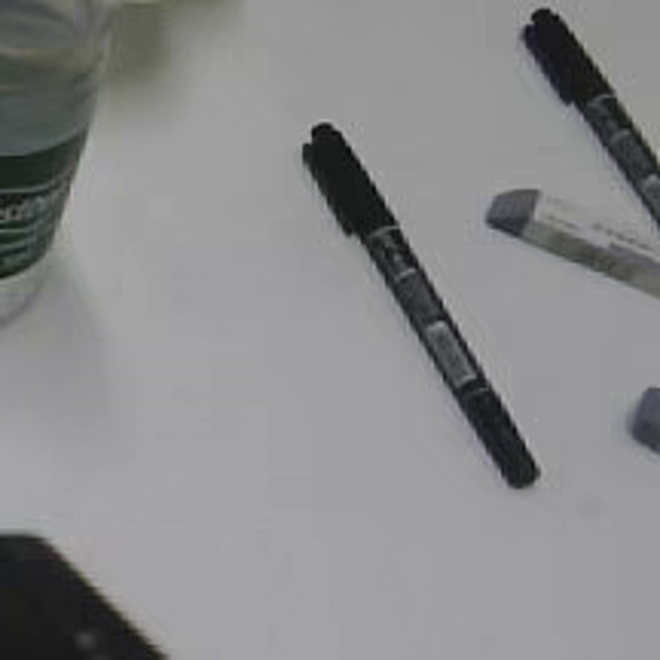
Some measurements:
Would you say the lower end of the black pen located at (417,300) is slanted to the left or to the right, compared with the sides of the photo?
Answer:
to the right
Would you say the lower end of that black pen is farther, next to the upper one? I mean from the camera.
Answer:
no
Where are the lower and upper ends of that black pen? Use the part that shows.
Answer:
(530,484) and (311,129)
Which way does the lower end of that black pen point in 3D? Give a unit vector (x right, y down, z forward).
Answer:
[0.38, 0.77, -0.50]
